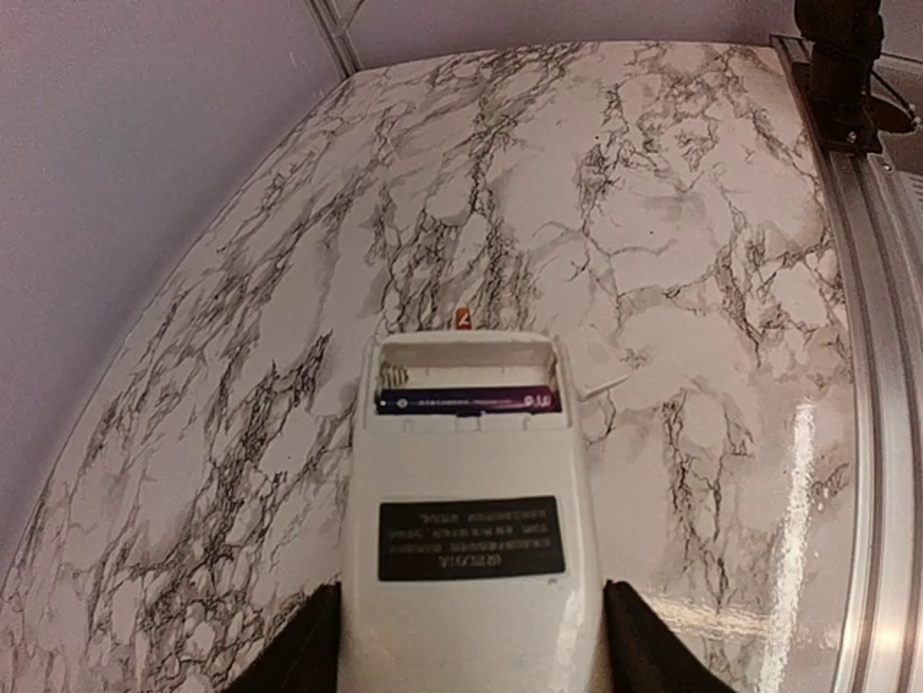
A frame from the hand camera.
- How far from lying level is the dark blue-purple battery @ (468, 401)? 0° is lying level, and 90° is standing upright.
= 20 degrees
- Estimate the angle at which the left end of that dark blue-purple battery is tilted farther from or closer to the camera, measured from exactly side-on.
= 4 degrees closer
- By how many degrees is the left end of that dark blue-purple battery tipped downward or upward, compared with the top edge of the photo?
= 1 degree down
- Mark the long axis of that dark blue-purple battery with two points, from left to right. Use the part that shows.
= (377, 402) and (560, 399)
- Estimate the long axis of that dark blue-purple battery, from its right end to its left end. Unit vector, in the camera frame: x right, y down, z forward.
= [-1.00, 0.01, -0.06]
